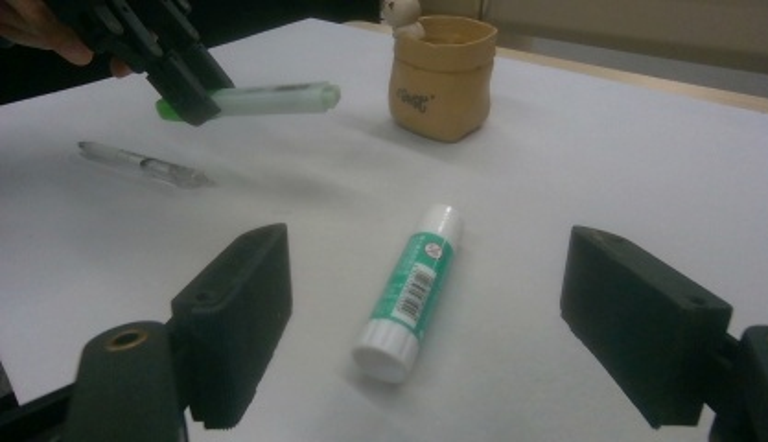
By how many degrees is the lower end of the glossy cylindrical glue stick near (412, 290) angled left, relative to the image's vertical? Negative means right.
23

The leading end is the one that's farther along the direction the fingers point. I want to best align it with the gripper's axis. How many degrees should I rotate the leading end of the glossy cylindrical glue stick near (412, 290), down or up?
Turn it down by 25°.

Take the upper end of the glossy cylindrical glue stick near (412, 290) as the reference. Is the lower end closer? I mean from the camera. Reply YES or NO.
YES

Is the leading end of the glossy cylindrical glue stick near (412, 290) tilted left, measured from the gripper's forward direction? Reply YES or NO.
NO

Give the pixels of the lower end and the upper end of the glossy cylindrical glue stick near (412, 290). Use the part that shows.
(375, 378) and (447, 206)

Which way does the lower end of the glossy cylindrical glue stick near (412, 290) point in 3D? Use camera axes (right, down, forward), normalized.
x=-0.36, y=0.64, z=-0.68

